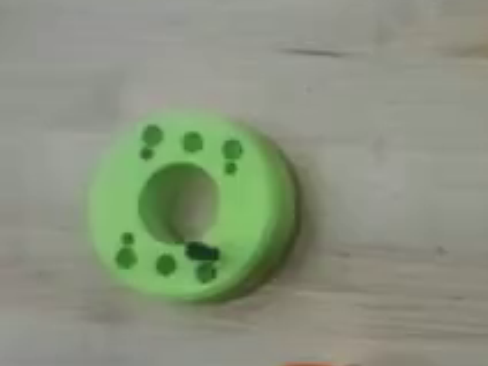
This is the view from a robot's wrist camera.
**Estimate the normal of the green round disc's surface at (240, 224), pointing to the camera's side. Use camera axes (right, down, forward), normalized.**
x=-0.53, y=-0.22, z=-0.82

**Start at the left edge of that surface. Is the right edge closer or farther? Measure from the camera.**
closer

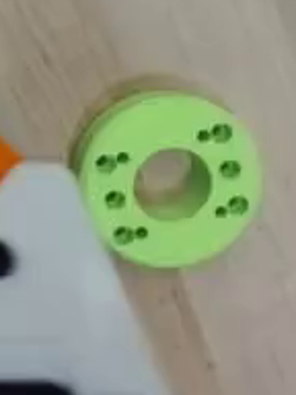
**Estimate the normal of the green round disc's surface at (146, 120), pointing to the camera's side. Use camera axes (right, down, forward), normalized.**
x=0.36, y=0.30, z=-0.88

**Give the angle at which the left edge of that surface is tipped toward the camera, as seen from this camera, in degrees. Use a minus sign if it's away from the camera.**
22

